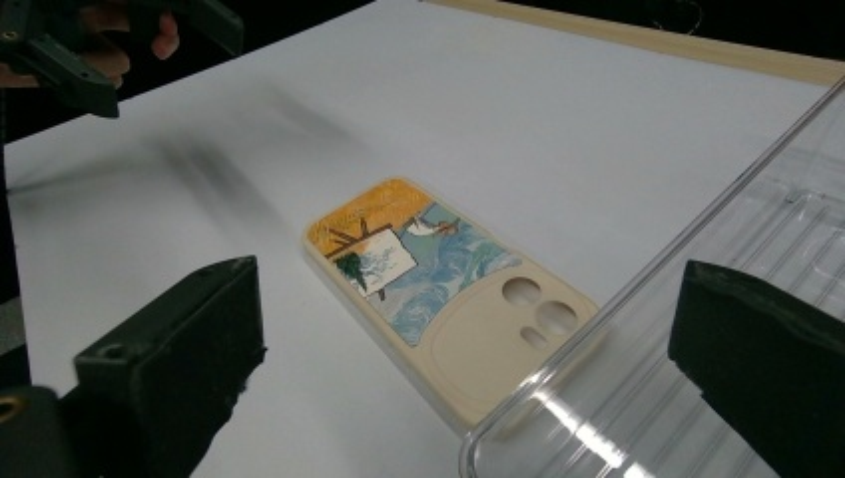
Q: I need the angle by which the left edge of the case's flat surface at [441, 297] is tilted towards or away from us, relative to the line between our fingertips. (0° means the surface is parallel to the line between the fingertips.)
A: away by 9 deg
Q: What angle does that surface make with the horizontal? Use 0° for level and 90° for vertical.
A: 1 deg
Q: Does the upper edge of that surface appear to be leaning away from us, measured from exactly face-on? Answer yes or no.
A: yes
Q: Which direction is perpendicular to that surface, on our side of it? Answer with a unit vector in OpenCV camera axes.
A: [-0.14, -0.70, -0.70]
